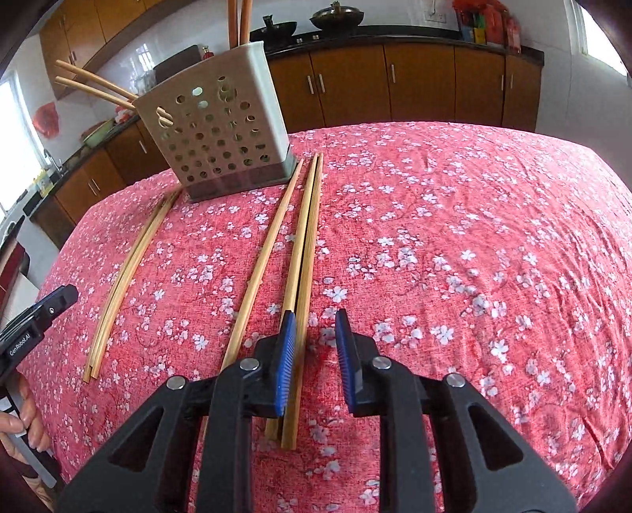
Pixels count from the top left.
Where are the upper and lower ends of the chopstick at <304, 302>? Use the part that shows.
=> <320, 153> and <289, 449>
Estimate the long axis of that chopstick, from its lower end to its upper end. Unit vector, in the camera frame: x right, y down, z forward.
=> [0.07, -0.77, 0.63]
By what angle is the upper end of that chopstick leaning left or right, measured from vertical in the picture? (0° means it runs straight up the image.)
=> right by 6 deg
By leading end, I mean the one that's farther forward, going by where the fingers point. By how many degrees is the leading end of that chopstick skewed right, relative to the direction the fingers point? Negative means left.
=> 5
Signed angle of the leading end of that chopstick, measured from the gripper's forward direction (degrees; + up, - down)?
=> 36
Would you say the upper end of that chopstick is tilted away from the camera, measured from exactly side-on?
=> yes
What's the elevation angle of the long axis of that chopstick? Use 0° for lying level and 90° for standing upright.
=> 0 deg
